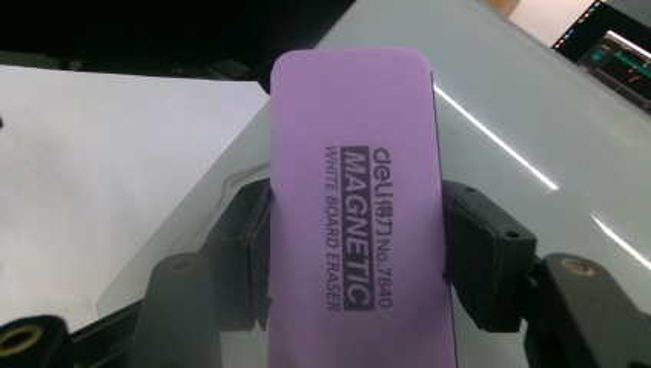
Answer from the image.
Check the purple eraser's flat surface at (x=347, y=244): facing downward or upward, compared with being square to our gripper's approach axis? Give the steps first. Normal (right, down, forward): x=-0.05, y=-0.18, z=-0.98
Fingers: x=-0.01, y=-0.30, z=0.96
Result: Up.
